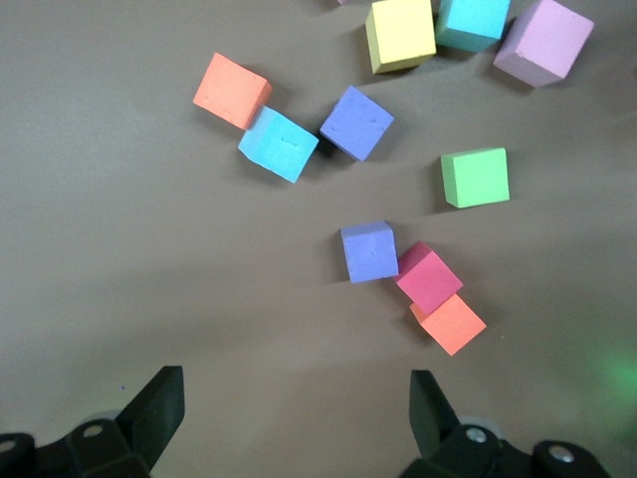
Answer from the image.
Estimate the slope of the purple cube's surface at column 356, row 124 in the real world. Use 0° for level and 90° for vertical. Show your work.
Normal (right, down, forward): (-0.02, 0.21, -0.98)
Up: (-0.01, 0.21, -0.98)
Result: 1 deg
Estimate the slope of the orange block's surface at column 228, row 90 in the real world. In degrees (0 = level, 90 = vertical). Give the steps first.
Normal (right, down, forward): (0.00, 0.21, -0.98)
Up: (-0.01, 0.21, -0.98)
Result: 1 deg
